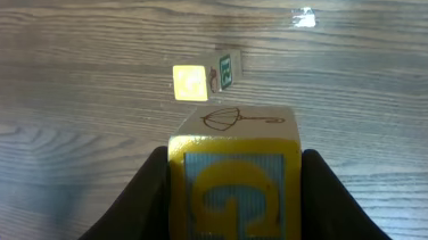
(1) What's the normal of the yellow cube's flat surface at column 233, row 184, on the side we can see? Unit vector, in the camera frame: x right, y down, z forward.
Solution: x=-0.20, y=0.20, z=-0.96
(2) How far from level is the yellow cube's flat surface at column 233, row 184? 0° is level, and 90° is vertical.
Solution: 14°
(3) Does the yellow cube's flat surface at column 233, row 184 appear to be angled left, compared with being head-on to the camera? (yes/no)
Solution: yes
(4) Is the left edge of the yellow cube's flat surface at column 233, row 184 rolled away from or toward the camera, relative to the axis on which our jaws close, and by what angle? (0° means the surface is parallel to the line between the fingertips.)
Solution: 6° away from the camera
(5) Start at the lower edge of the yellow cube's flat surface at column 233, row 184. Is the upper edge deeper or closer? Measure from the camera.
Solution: closer
